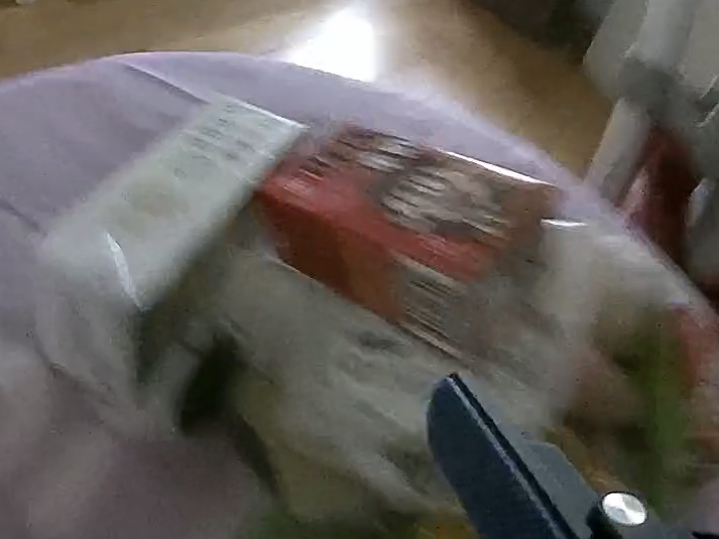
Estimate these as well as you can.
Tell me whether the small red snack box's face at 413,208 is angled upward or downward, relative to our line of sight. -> Up
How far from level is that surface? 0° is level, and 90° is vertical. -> 21 degrees
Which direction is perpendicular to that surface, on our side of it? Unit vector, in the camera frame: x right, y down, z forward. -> [0.08, -0.67, -0.74]
